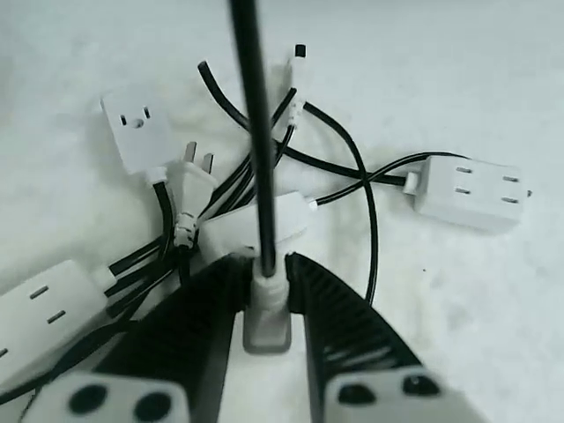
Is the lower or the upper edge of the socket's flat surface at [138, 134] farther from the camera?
Upper.

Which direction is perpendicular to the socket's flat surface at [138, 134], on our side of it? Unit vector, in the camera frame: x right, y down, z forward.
x=0.06, y=-0.42, z=-0.91

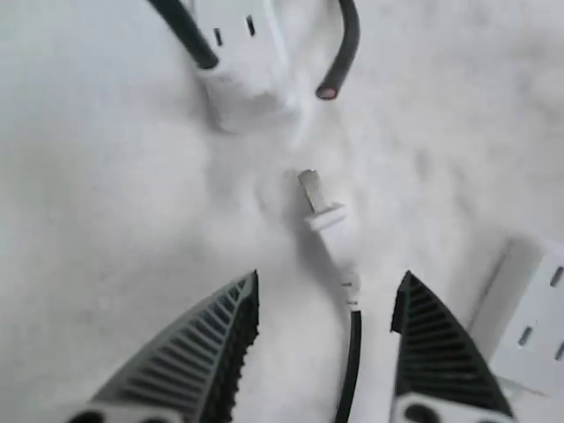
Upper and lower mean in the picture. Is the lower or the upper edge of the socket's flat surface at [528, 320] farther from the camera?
Lower.

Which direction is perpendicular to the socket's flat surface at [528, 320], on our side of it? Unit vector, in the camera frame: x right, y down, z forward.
x=-0.16, y=0.08, z=-0.98

